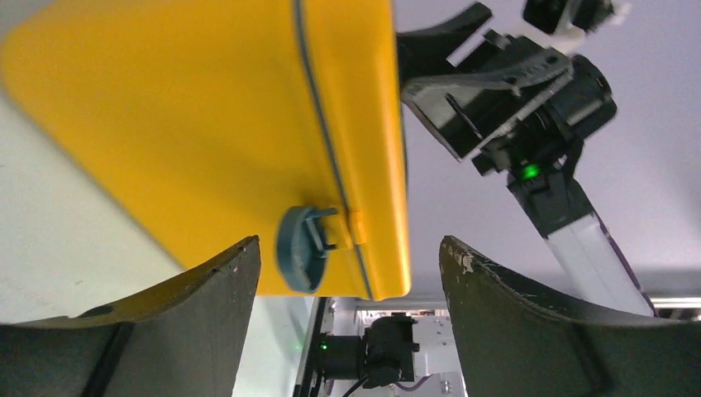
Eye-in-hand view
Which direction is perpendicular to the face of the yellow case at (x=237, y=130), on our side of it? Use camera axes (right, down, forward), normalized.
(-0.04, 0.75, -0.66)
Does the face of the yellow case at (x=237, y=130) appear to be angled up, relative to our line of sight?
No.
